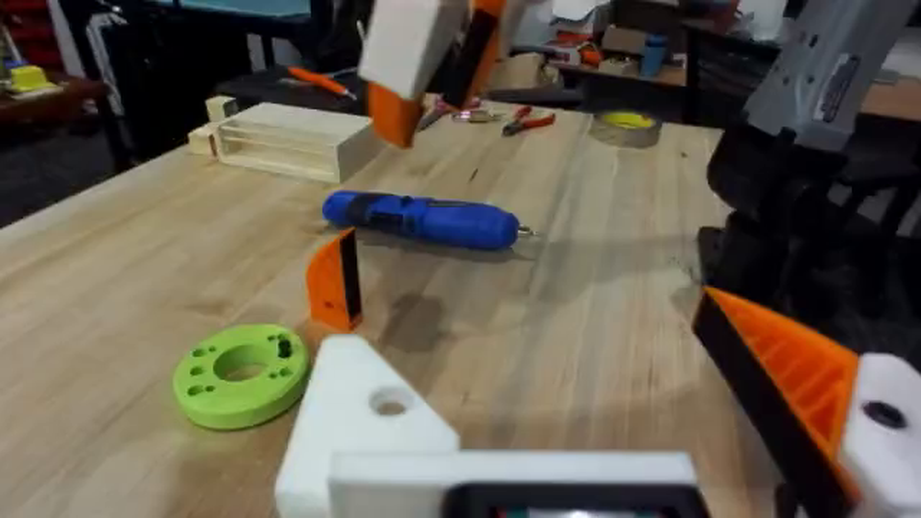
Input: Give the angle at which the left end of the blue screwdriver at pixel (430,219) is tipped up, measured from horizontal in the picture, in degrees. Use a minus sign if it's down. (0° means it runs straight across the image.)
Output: 8
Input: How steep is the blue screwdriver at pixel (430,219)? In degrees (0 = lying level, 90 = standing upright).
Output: 2°
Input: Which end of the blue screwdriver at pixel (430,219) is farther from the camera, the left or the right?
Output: left
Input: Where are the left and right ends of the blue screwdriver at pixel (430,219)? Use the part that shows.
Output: (323,204) and (534,234)
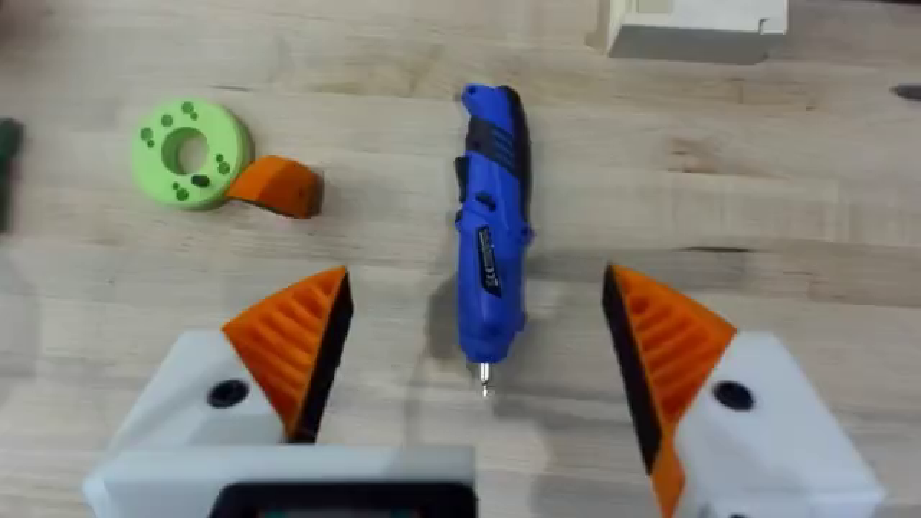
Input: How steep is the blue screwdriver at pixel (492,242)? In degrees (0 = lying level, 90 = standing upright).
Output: 3°
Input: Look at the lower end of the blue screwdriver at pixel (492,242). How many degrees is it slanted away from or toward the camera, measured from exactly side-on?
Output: 9° toward
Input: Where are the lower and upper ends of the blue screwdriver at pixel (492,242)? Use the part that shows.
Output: (482,396) and (501,86)
